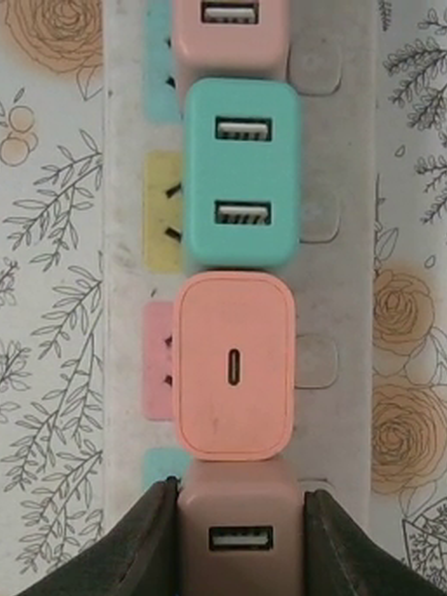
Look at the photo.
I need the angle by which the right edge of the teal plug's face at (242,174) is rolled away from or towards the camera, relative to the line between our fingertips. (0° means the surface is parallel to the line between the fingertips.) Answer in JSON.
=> {"direction": "away", "degrees": 4}
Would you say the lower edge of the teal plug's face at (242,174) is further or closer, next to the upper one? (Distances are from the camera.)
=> closer
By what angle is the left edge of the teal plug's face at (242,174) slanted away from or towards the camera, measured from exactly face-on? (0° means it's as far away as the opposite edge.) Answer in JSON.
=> {"direction": "towards", "degrees": 4}
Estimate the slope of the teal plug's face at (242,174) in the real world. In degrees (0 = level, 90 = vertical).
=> 1 degree
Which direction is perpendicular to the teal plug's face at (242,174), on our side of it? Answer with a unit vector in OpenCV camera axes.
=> x=0.03, y=-0.12, z=-0.99
